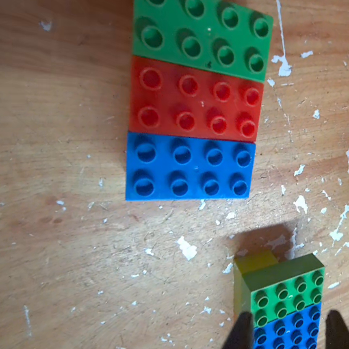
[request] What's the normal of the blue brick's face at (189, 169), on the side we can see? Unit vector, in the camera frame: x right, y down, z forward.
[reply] [0.11, 0.29, -0.95]
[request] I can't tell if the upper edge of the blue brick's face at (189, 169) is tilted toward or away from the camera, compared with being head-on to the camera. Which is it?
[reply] Toward.
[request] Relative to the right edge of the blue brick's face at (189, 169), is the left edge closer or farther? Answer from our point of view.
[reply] Closer.
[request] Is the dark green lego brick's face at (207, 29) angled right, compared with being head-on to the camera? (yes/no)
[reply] Yes.
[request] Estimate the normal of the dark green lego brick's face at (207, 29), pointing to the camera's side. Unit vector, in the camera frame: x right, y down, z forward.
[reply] [0.12, 0.30, -0.95]
